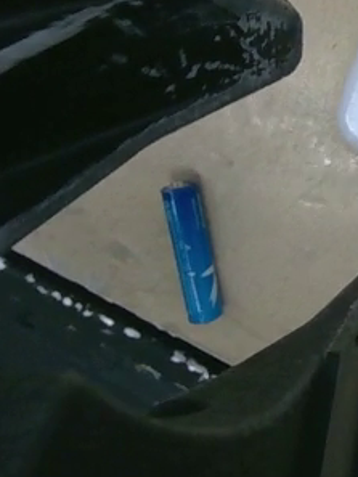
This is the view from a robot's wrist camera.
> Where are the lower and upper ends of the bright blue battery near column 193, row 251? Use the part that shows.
column 208, row 322 and column 177, row 182
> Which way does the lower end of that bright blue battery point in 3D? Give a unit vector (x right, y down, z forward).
x=0.22, y=0.96, z=0.19
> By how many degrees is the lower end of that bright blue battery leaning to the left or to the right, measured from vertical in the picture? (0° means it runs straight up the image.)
To the right by 12°.
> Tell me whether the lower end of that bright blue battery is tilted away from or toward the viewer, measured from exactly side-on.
Away from the viewer.
